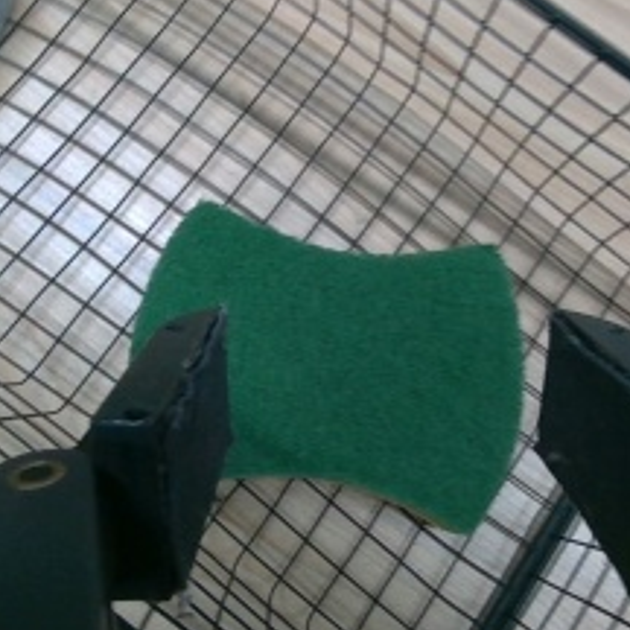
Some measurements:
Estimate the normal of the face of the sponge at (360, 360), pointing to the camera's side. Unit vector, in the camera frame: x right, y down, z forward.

x=0.02, y=-0.18, z=-0.98

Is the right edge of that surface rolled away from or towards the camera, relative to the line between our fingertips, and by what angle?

2 degrees away.

